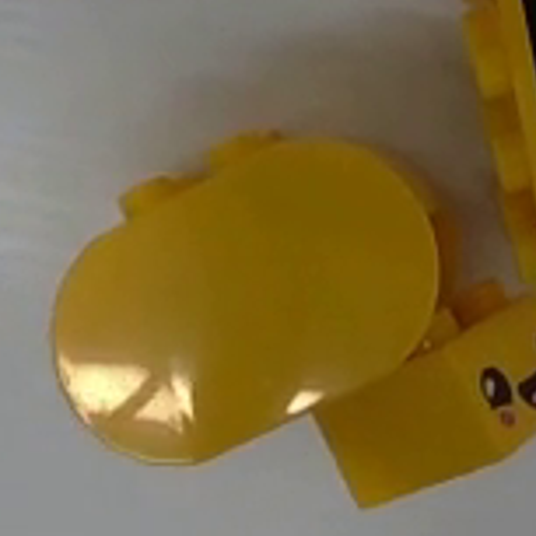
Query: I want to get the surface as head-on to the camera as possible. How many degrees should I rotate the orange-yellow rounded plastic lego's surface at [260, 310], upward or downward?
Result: turn it up by 13°
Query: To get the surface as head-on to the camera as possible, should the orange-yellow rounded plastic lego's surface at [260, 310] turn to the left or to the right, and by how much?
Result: turn it right by 9°
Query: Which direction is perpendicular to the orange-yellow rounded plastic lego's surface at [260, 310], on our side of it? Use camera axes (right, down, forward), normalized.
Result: x=-0.14, y=0.20, z=-0.97
